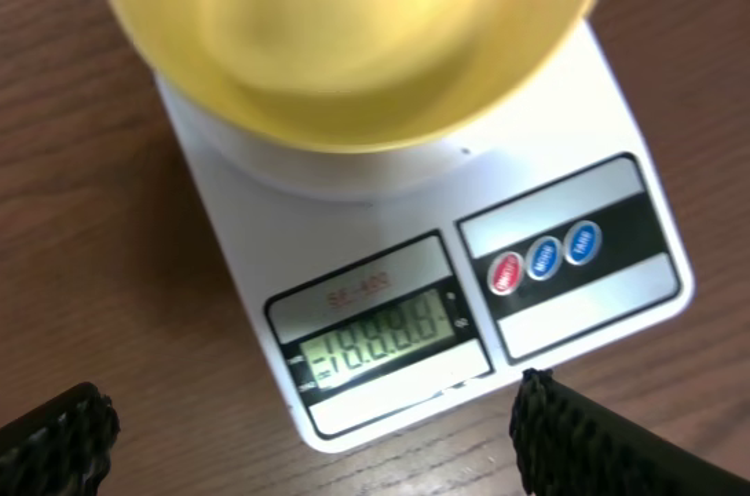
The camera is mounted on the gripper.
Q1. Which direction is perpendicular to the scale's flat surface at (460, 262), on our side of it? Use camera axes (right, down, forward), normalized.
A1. x=0.14, y=0.04, z=-0.99

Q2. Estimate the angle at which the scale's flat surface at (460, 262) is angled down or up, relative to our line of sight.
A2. down by 4°

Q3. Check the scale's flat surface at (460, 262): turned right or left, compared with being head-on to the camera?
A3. right

